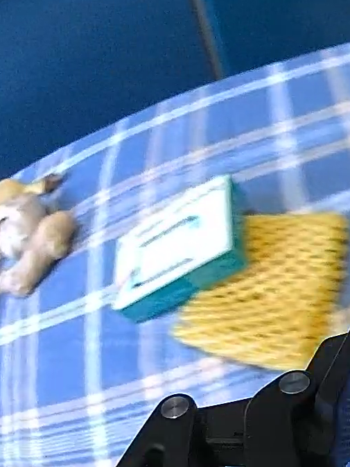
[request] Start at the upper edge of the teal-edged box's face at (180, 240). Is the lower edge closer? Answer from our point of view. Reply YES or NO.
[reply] YES
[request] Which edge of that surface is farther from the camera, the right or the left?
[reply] Left
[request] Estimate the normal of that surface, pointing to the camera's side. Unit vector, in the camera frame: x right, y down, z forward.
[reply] (-0.67, -0.47, -0.57)
